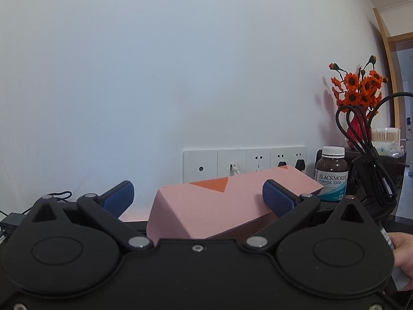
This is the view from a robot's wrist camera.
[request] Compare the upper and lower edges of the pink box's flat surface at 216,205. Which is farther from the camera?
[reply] The upper edge
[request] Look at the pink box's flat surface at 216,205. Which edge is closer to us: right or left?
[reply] The left edge
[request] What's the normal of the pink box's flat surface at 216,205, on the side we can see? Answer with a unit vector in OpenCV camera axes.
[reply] [0.18, -0.87, -0.46]
